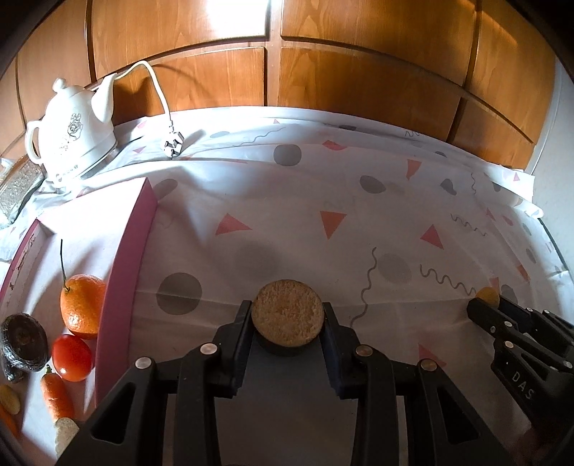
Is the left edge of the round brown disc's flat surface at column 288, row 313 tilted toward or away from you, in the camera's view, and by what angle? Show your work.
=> Normal (right, down, forward): x=0.03, y=-0.65, z=-0.76
Result: 2° toward.
